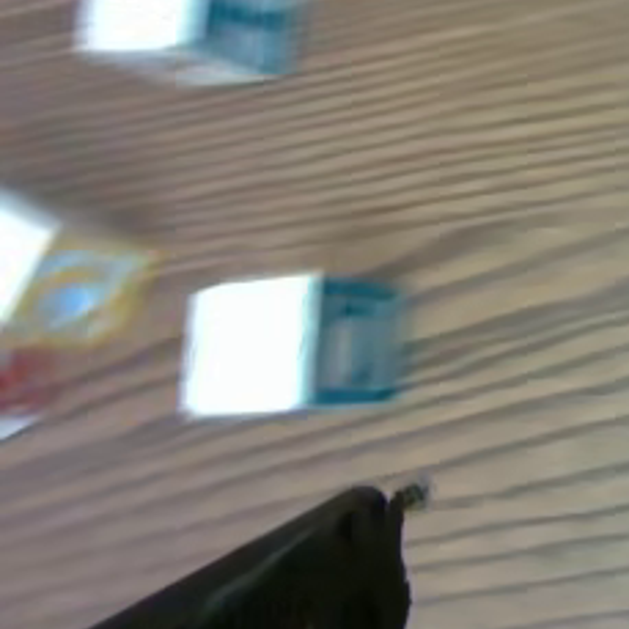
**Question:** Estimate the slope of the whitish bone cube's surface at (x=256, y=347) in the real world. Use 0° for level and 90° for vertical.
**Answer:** 2°.

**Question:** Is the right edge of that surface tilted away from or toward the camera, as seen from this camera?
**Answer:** Toward.

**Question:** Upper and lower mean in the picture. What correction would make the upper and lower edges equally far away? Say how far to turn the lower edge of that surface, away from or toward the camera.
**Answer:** Turn it 4° away from the camera.

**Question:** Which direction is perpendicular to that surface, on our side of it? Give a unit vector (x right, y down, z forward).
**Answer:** (-0.70, -0.07, -0.71)

